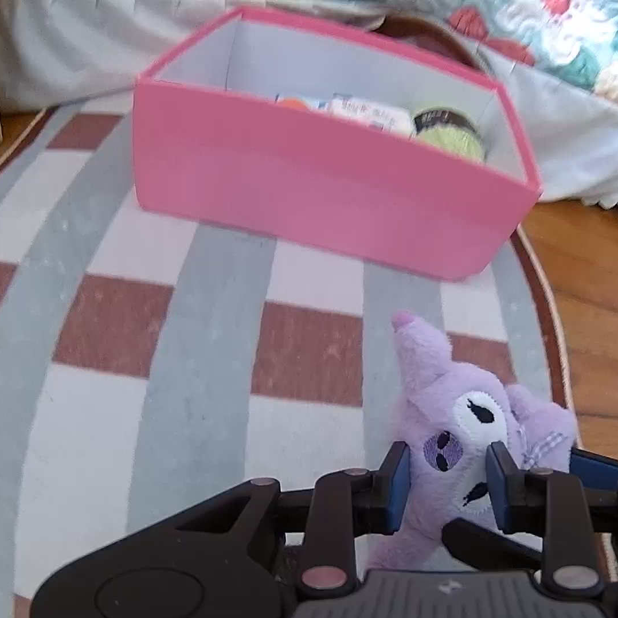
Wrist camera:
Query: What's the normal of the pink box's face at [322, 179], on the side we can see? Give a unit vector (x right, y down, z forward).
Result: [-0.14, 0.79, -0.60]
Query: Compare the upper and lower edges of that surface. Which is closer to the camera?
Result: The upper edge
